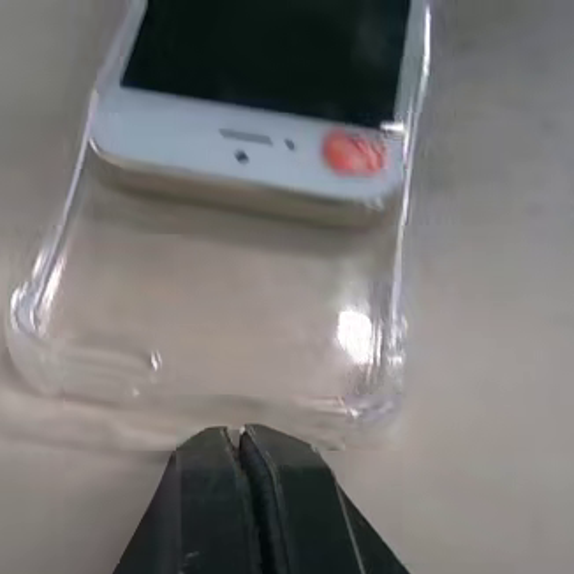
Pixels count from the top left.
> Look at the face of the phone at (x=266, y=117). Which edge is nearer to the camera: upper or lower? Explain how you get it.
Normal (right, down, forward): x=0.17, y=-0.56, z=-0.81
Result: Lower.
